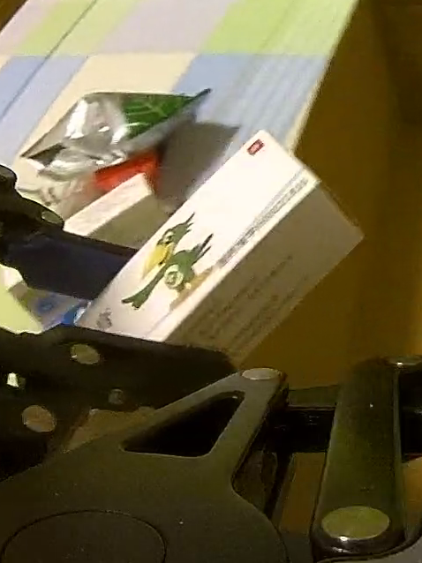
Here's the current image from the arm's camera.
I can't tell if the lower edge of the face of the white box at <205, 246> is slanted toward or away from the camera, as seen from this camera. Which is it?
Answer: Toward the camera.
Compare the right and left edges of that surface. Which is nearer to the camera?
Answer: The right edge.
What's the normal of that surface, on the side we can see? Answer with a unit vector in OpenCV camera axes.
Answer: x=-0.62, y=-0.47, z=-0.63
